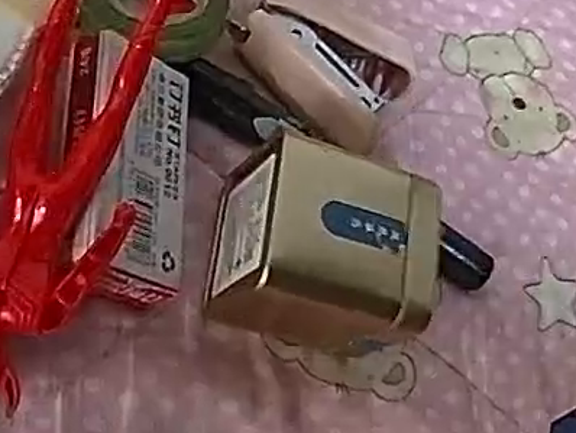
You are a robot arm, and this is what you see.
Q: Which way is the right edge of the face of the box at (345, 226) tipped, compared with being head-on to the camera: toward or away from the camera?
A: Away
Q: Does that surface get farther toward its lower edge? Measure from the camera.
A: No
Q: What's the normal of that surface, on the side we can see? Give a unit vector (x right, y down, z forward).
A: x=0.42, y=-0.30, z=-0.86
